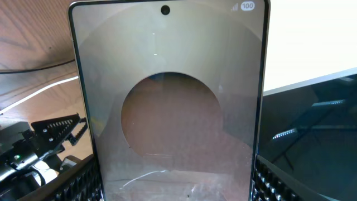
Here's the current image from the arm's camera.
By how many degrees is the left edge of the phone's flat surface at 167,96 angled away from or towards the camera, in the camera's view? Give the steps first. Normal (right, down, forward): x=-0.03, y=0.30, z=-0.95
Result: Away by 5 degrees.
